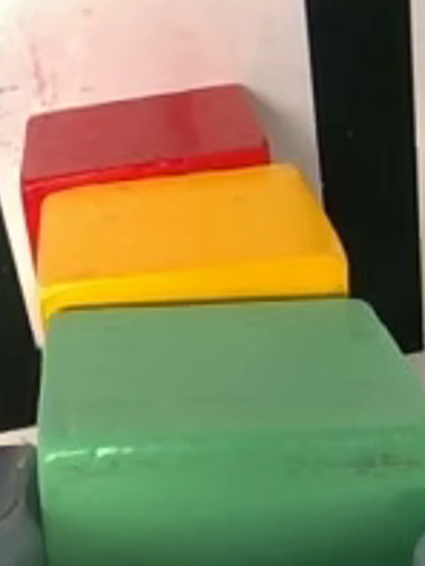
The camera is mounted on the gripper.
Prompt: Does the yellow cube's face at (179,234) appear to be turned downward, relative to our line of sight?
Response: no

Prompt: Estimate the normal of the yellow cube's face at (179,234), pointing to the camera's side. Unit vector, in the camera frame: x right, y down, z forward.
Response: [-0.06, -0.92, -0.38]

